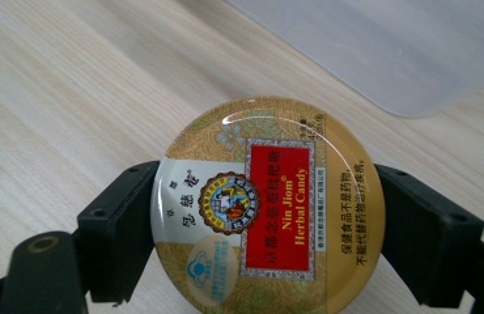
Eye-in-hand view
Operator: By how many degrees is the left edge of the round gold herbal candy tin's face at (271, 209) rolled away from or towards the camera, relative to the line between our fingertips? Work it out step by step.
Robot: Normal (right, down, forward): (0.01, -0.16, -0.99)
Line between the fingertips: (1.00, 0.01, 0.04)
Result: Away by 2 degrees
